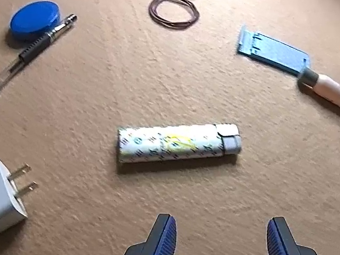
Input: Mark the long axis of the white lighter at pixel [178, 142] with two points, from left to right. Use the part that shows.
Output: [117, 146] and [240, 139]
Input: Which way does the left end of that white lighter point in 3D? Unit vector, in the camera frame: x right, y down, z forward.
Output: x=-0.98, y=0.04, z=-0.18
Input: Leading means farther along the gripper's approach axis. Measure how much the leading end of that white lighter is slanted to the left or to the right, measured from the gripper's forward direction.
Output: Right by 69°
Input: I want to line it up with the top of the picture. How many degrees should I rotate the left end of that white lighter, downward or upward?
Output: Turn it up by 4°
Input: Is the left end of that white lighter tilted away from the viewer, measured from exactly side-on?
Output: No
